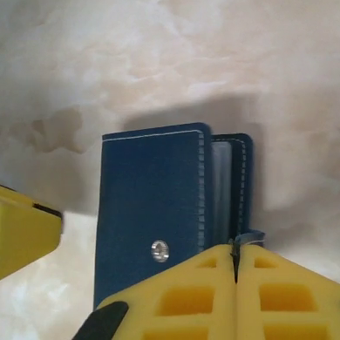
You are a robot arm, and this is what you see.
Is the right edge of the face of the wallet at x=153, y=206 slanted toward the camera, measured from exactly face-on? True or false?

true

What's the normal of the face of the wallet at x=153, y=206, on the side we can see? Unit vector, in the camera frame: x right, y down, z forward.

x=-0.64, y=-0.03, z=-0.77

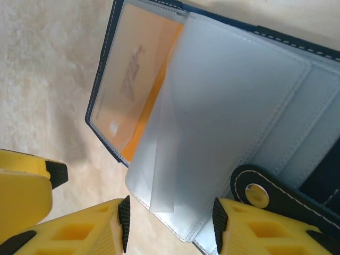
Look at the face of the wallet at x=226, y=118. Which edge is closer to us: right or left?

the right edge

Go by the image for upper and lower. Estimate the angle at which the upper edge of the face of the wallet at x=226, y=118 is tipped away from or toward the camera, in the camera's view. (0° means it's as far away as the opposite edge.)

toward the camera by 1°

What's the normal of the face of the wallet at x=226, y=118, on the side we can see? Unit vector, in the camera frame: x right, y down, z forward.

x=-0.56, y=0.05, z=-0.82

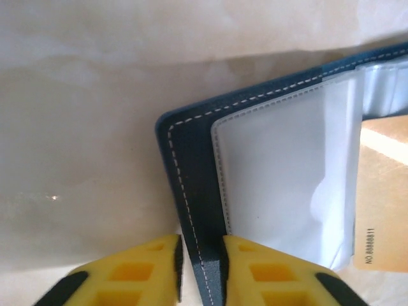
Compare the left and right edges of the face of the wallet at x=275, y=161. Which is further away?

the right edge

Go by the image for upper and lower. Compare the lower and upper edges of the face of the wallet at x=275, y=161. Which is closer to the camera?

the upper edge

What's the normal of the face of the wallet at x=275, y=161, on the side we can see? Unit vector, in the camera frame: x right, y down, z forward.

x=0.28, y=0.33, z=-0.90

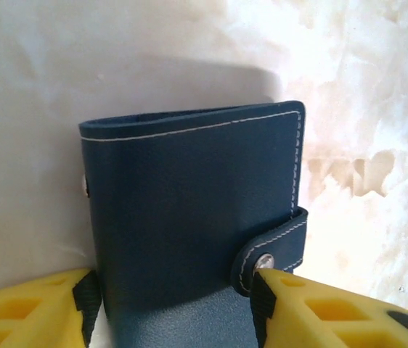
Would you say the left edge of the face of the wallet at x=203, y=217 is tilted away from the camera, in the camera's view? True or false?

false

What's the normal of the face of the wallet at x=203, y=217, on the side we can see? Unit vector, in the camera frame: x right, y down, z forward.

x=0.57, y=0.24, z=-0.78

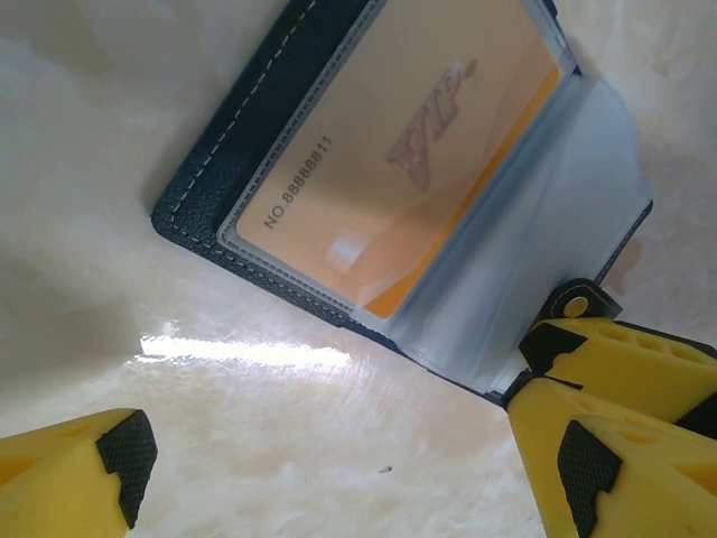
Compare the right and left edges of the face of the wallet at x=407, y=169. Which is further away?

the right edge

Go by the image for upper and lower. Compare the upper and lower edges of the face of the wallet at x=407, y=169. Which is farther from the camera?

the lower edge

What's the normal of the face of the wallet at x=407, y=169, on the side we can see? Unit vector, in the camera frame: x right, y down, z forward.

x=0.42, y=0.32, z=-0.85

